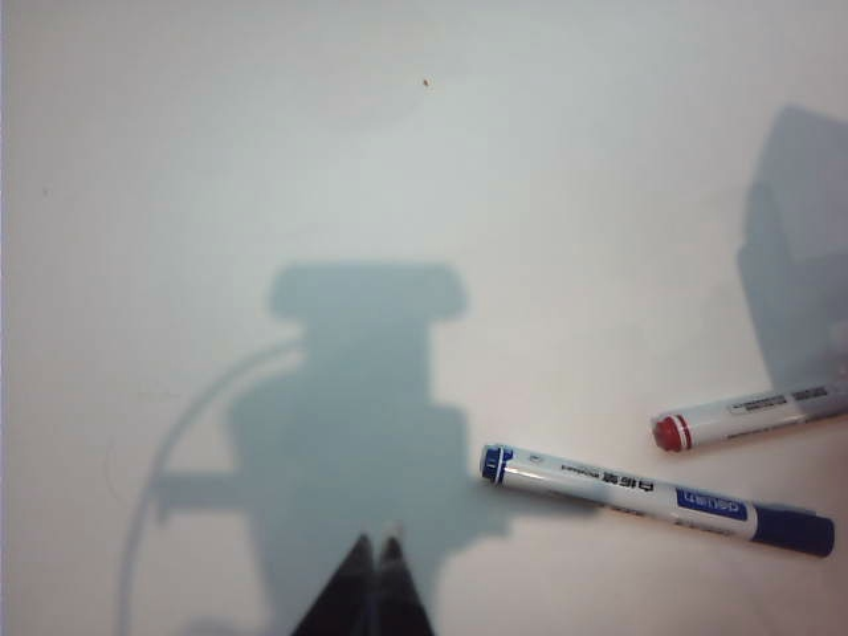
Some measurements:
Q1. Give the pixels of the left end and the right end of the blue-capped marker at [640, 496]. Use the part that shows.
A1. [481, 459] and [834, 539]

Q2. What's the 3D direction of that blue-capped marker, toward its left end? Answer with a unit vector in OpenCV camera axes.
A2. [-0.97, -0.20, 0.10]

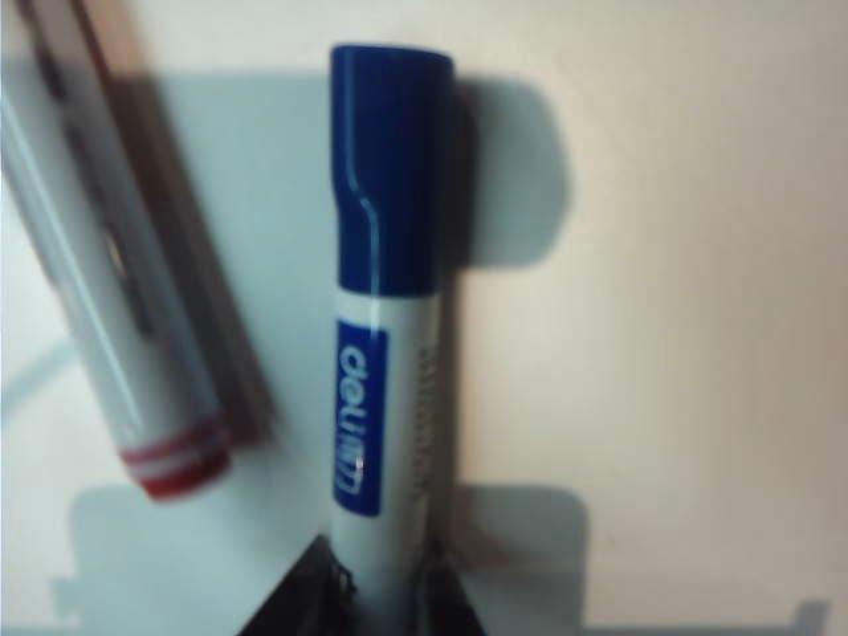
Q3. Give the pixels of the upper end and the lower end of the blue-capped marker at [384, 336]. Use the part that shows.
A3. [397, 47] and [369, 635]

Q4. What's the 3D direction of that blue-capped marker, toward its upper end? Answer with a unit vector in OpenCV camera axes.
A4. [0.06, -0.97, -0.24]

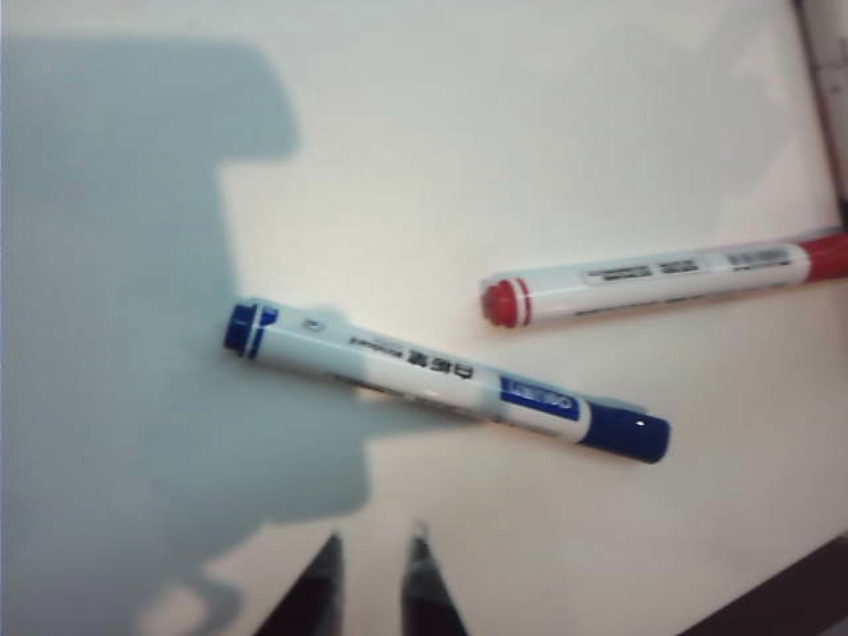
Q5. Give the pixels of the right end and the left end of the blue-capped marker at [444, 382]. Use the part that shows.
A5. [667, 446] and [229, 321]

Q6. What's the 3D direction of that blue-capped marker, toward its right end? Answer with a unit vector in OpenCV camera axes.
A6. [0.91, 0.29, 0.28]

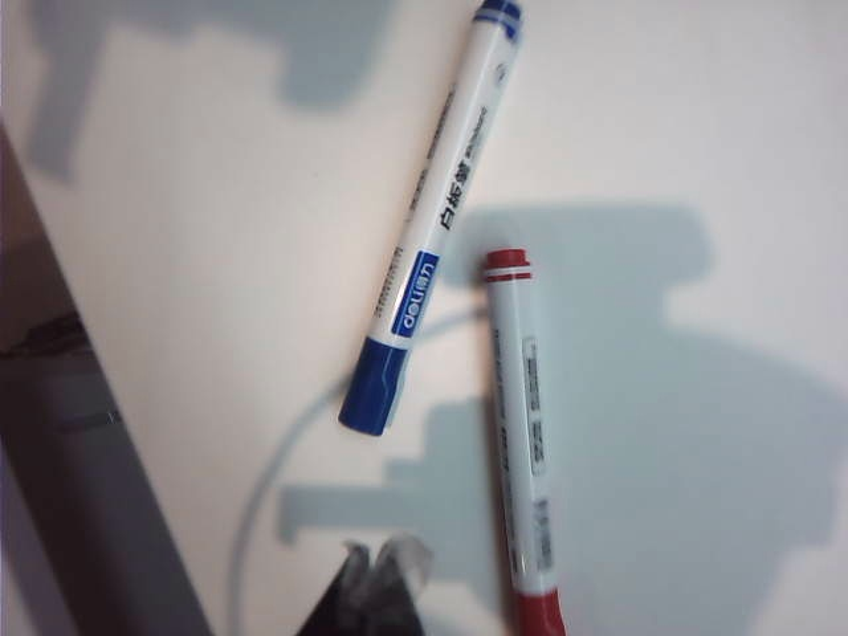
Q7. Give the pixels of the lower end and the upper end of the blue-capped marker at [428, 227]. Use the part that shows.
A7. [356, 430] and [507, 0]

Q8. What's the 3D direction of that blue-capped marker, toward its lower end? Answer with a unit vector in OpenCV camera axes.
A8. [-0.33, 0.93, 0.15]

